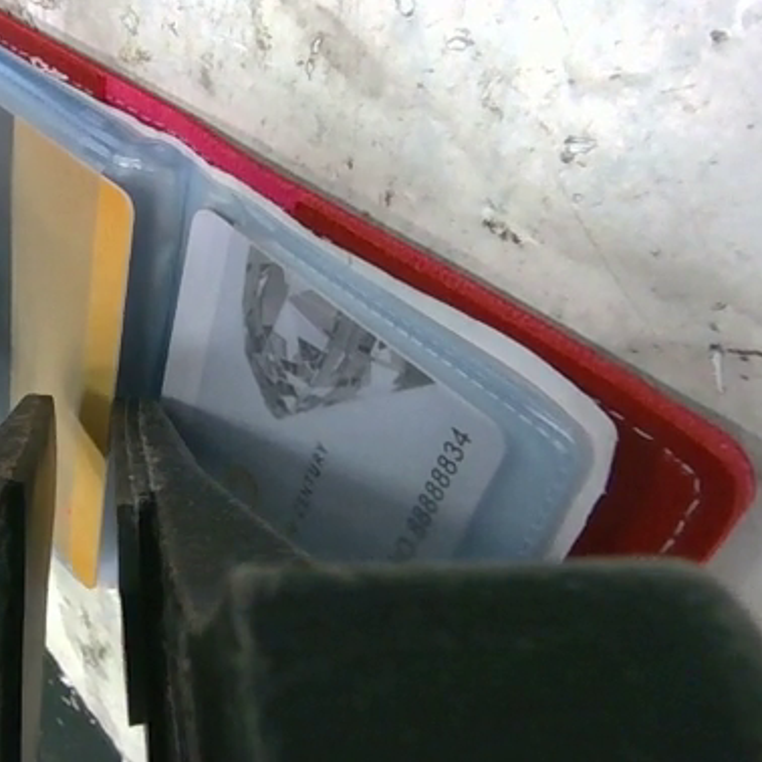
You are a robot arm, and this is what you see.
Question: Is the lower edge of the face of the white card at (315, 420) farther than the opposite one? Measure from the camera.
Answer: yes

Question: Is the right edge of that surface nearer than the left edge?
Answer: yes

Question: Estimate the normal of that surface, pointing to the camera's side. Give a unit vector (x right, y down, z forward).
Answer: [-0.61, 0.31, -0.73]

